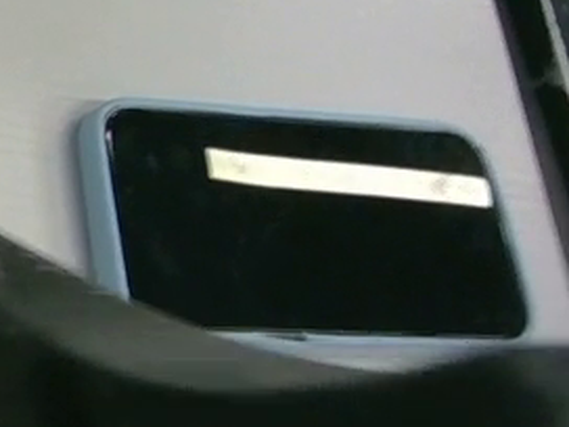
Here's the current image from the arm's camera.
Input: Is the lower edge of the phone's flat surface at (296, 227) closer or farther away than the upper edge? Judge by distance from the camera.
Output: closer
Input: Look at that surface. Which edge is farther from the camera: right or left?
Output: the right edge
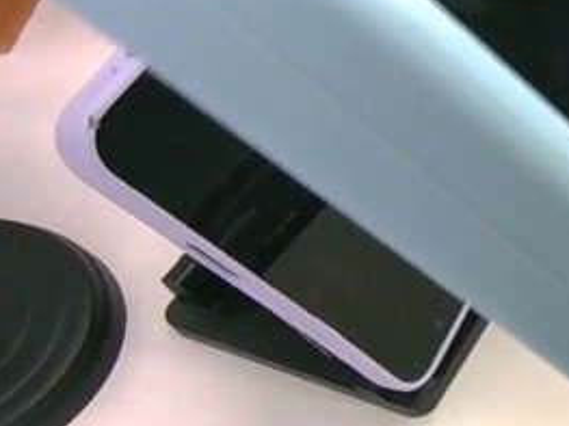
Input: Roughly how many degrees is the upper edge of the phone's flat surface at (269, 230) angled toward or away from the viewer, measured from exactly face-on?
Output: 7° toward the viewer
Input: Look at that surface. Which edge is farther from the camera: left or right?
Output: the right edge
